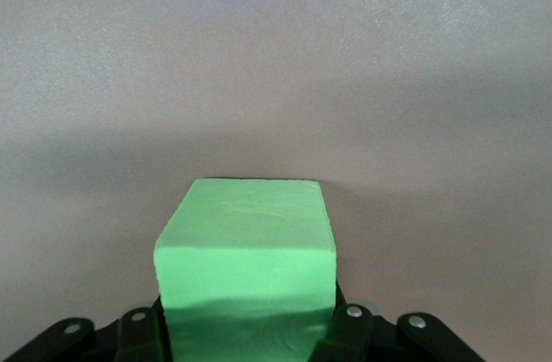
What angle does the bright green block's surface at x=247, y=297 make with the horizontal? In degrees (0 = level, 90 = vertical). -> 2°.
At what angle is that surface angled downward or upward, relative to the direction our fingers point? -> Down by 9°.
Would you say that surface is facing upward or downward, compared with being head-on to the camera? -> Down.
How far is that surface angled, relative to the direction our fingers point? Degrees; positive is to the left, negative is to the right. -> 1
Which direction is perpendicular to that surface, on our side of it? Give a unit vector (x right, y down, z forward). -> x=-0.02, y=0.33, z=-0.94
